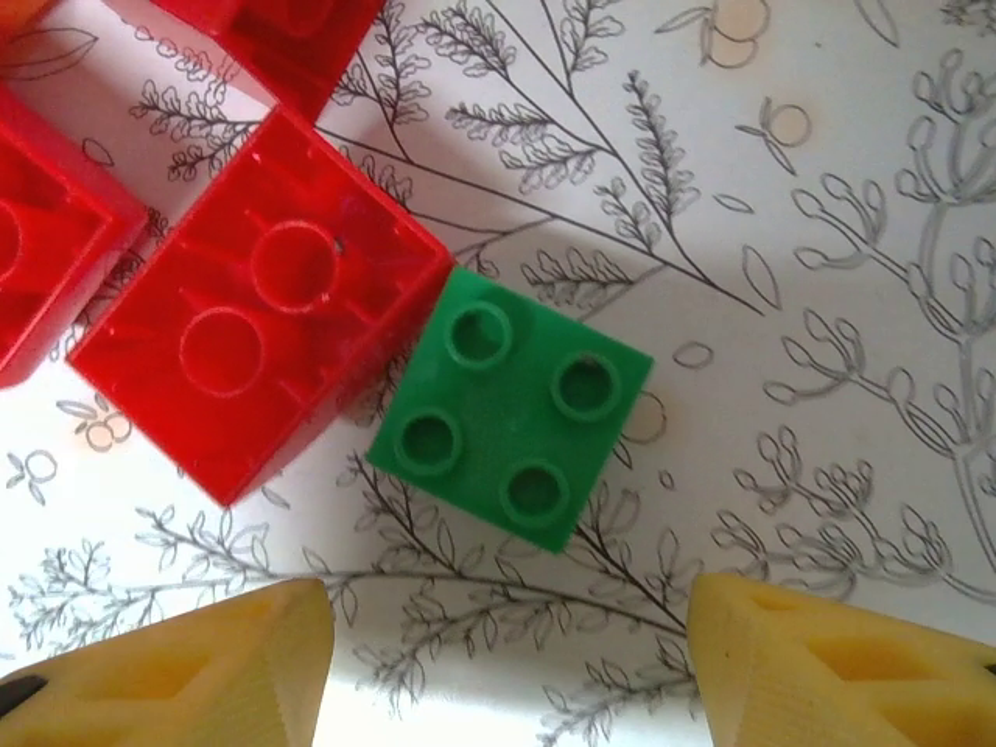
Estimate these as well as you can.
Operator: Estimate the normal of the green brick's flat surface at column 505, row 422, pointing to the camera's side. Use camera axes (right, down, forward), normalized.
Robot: (-0.09, 0.02, -1.00)
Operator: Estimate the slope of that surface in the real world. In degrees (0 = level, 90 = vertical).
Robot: 1°
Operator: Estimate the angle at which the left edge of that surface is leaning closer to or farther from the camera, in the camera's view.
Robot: 5° farther
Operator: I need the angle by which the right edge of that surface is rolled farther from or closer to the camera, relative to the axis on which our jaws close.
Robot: 5° closer
